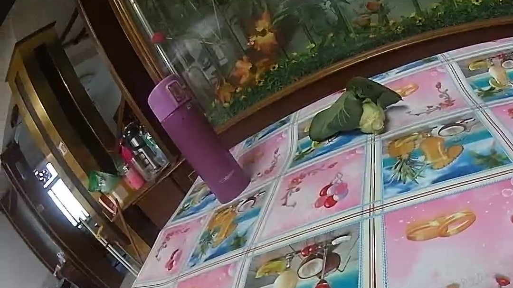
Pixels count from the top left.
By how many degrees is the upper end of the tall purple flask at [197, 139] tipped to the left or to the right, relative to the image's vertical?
to the left by 37 degrees
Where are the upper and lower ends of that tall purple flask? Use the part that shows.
[157, 83] and [239, 193]
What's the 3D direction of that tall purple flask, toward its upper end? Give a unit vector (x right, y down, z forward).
x=-0.56, y=-0.79, z=-0.27
